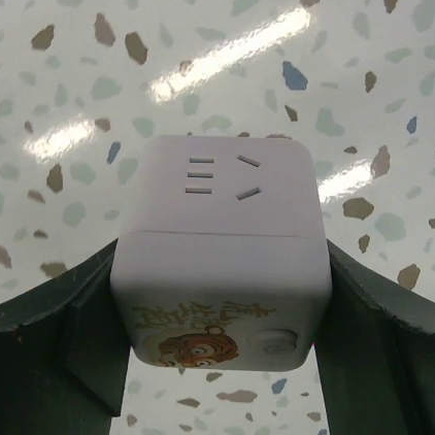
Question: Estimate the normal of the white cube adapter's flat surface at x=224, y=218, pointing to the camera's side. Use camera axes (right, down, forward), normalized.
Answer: [0.02, -0.60, -0.80]

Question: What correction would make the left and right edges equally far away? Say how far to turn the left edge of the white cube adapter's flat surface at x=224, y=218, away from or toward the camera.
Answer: Turn it 3° away from the camera

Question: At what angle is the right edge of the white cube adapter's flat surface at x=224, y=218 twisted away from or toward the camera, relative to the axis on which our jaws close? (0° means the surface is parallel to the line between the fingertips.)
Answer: 2° away

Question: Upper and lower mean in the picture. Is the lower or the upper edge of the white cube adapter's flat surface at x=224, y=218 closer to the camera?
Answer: Lower

